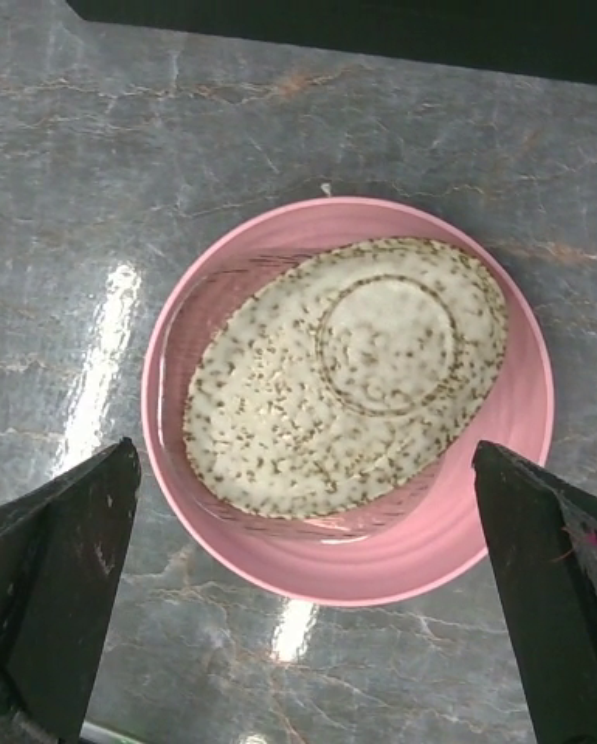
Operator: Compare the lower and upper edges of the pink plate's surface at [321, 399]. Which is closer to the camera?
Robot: upper
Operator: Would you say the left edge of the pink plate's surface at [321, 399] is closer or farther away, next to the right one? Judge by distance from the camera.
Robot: farther away
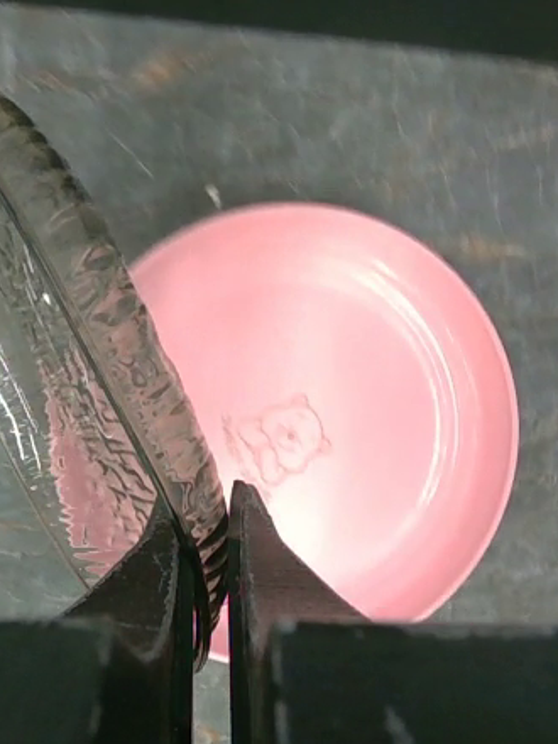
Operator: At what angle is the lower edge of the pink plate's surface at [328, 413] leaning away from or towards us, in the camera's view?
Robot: away by 9°
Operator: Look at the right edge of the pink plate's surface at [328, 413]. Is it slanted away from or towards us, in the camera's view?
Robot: away
